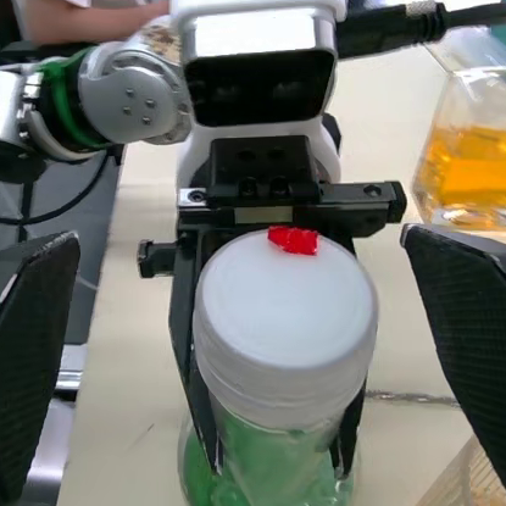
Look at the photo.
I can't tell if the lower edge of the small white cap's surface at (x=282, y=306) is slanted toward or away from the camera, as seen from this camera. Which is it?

Toward

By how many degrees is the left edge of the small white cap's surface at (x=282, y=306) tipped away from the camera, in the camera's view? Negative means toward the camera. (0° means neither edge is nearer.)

-4

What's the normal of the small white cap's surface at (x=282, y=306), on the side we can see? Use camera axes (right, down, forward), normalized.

[0.02, -0.59, -0.80]

